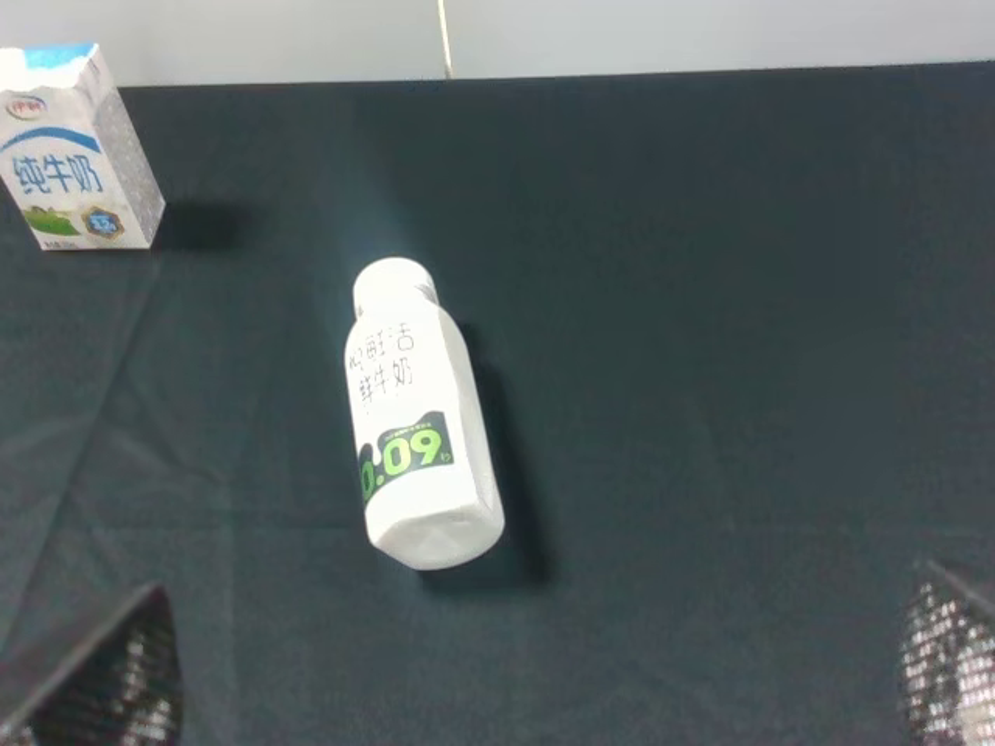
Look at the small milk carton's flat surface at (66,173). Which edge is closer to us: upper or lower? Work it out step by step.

Normal (right, down, forward): [-0.03, 0.73, -0.69]
Result: the upper edge

